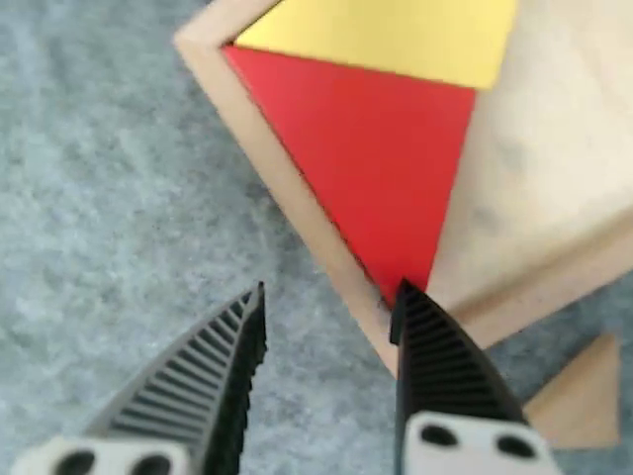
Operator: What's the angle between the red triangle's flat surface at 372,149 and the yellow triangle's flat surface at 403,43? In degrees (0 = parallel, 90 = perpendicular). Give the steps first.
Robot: Normal (right, down, forward): x=-0.12, y=0.24, z=-0.96
Other normal: x=-0.12, y=0.26, z=-0.96
Result: 1°
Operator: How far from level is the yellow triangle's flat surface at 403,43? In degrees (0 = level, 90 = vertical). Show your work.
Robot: Normal (right, down, forward): x=-0.12, y=0.26, z=-0.96
Up: x=-0.12, y=0.17, z=-0.98
Result: 5°
